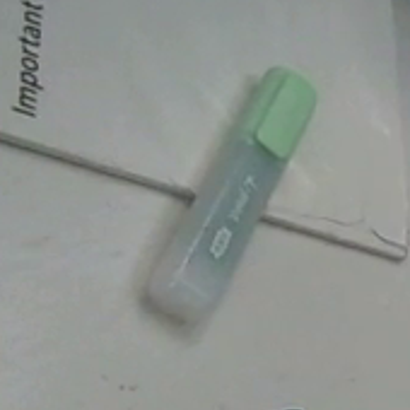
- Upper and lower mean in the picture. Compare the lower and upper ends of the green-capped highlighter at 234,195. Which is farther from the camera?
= The upper end
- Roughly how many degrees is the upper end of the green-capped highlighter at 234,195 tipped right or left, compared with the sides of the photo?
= 27° right
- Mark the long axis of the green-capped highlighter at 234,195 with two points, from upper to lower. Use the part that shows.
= 295,73 and 173,318
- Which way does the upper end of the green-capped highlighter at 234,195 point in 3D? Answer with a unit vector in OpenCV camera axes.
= x=0.38, y=-0.76, z=0.53
